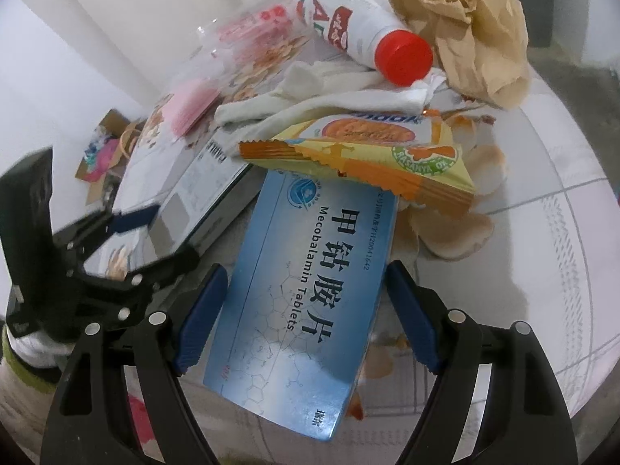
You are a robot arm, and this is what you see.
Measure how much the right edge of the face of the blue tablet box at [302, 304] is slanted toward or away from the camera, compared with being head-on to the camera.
Toward by 20 degrees.
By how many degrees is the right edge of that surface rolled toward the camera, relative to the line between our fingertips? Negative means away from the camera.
19
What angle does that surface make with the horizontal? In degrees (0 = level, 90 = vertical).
6 degrees.
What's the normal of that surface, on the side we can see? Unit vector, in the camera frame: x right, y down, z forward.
x=-0.31, y=-0.27, z=-0.91
